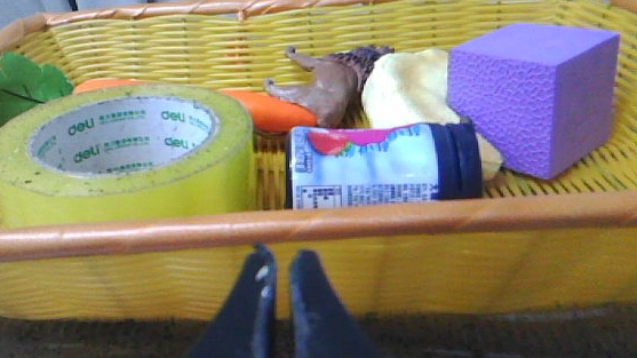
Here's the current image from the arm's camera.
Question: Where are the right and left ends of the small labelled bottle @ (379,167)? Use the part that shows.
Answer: (481,162) and (284,171)

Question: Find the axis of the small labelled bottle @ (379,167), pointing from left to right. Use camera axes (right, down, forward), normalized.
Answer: (1.00, -0.05, 0.03)

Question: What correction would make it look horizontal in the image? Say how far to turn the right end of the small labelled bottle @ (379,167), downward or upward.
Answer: Turn it 3 degrees downward

